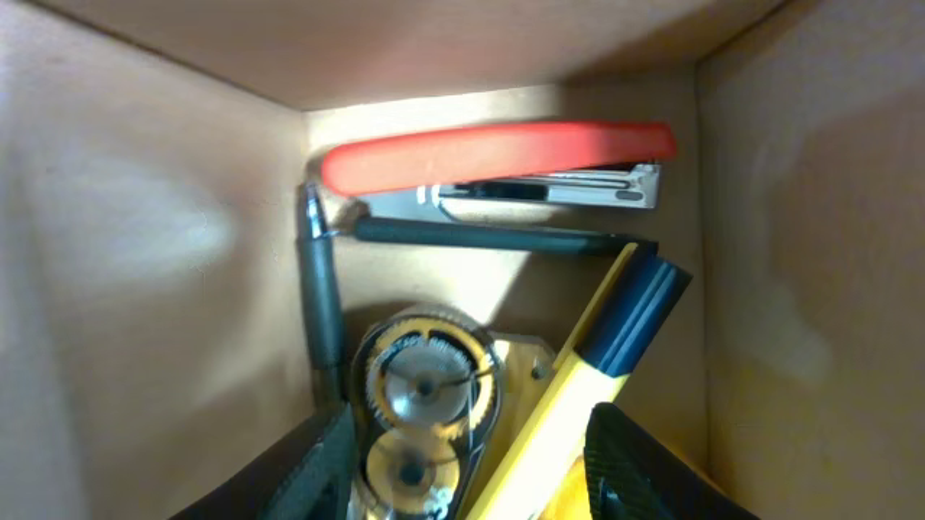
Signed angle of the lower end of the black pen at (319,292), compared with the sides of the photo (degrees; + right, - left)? 6
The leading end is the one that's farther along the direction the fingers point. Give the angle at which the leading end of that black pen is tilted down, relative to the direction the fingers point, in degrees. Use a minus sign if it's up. -72
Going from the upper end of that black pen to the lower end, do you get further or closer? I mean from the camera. further
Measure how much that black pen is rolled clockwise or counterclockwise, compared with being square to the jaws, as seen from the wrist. 4 degrees counterclockwise
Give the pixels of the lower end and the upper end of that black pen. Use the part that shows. (330,404) and (309,182)
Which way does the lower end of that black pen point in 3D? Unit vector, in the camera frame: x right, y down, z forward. x=0.05, y=0.99, z=0.13
